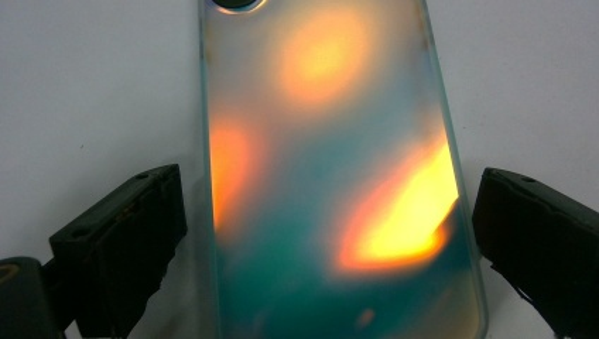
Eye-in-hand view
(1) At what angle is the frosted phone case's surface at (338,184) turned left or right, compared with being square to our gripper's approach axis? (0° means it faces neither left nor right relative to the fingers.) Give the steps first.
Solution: Normal (right, down, forward): (0.01, -0.21, -0.98)
Fingers: (0.00, -0.30, 0.95)
Result: 0 degrees
